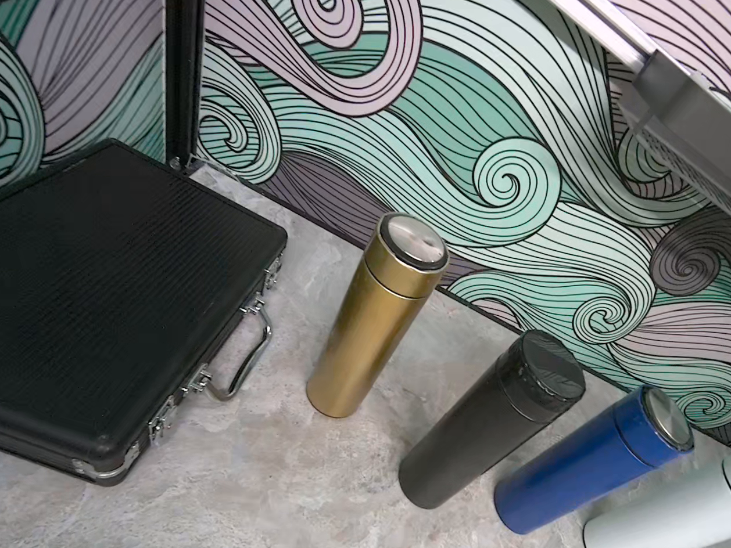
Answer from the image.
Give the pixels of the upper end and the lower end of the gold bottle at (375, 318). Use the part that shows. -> (426, 224) and (323, 413)
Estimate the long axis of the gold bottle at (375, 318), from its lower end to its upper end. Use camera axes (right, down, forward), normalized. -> x=0.36, y=-0.70, z=-0.62
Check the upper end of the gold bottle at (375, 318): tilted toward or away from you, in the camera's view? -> toward
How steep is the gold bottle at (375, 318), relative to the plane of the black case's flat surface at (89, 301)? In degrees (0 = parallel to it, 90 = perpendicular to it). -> 89 degrees
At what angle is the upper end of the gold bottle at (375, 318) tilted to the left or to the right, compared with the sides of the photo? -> 29 degrees right
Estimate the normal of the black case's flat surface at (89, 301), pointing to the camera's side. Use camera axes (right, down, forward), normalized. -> x=0.34, y=-0.69, z=-0.63
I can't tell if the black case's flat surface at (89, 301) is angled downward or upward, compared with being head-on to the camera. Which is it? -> up
